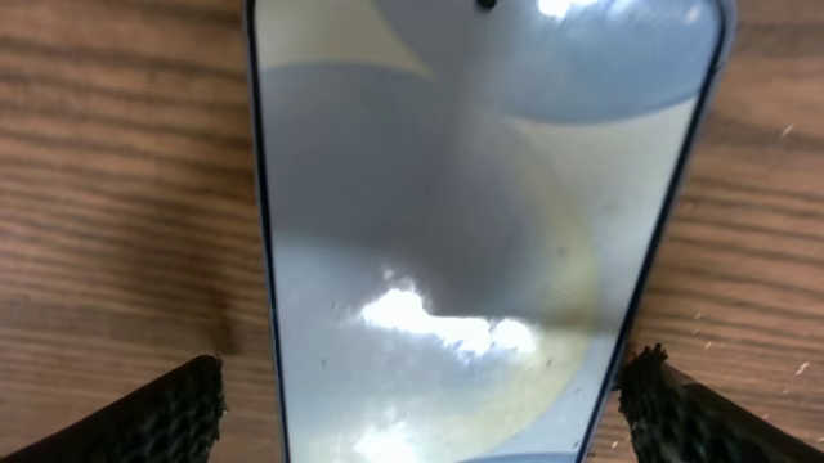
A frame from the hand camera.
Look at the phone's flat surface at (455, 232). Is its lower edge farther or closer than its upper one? Farther.
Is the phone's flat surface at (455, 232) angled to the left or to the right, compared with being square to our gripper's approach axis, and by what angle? 3 deg to the left.
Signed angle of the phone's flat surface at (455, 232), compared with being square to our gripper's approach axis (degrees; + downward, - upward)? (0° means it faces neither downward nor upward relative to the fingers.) -3
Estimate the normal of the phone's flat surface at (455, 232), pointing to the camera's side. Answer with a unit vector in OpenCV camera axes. (-0.05, 0.39, -0.92)
